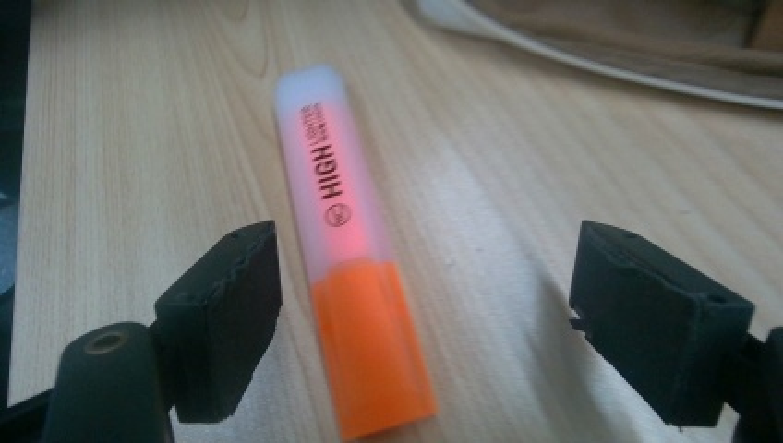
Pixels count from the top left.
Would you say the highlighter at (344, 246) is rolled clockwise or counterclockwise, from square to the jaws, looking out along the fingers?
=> counterclockwise
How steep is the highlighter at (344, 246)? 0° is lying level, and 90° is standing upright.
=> 3°
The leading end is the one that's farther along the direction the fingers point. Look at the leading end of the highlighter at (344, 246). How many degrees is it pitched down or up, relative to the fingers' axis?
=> up by 47°
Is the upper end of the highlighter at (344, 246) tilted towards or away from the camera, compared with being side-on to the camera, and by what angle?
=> away by 27°
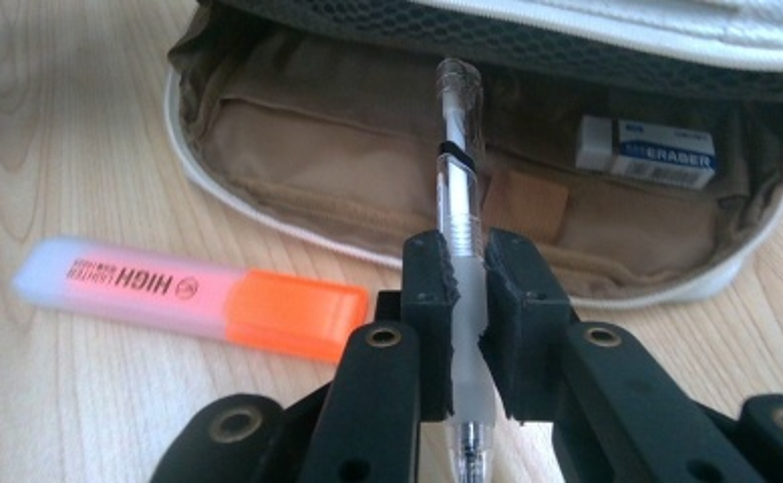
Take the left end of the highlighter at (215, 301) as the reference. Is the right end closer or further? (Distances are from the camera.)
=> closer
